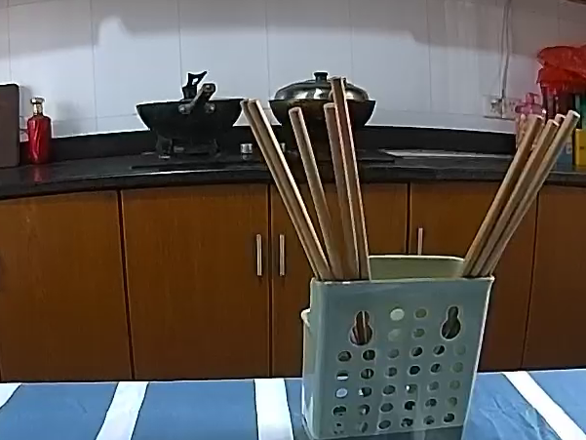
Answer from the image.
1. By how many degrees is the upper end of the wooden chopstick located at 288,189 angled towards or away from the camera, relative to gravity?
towards the camera by 7°
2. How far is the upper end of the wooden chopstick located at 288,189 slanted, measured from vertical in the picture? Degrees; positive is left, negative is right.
23
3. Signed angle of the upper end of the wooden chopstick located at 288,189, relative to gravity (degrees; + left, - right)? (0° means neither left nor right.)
23
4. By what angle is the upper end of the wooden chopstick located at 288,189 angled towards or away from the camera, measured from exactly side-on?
towards the camera by 13°
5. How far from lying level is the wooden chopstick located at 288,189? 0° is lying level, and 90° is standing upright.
66°
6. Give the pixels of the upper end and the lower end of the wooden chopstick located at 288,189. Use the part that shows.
248,99 and 326,281
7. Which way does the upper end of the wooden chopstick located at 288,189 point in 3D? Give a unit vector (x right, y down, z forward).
(-0.37, -0.89, -0.26)
